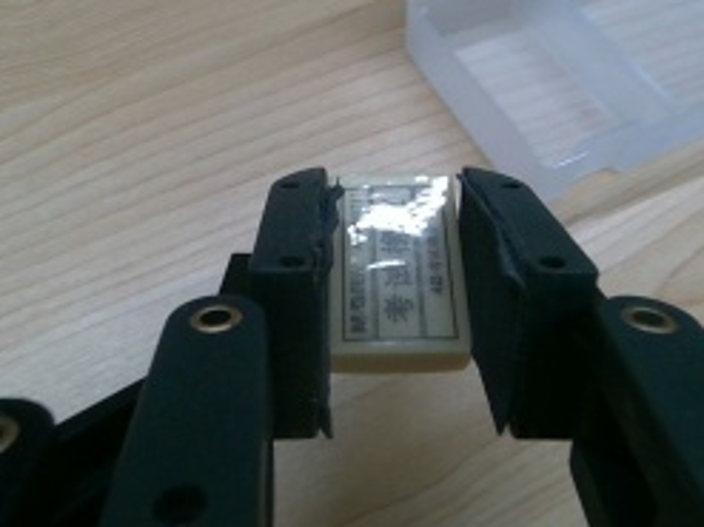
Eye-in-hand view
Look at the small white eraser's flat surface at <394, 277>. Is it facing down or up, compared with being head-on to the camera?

up

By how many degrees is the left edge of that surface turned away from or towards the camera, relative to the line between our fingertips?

towards by 2 deg

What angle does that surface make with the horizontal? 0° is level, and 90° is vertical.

4 deg

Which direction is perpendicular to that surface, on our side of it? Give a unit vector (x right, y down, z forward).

(0.06, -0.50, -0.86)

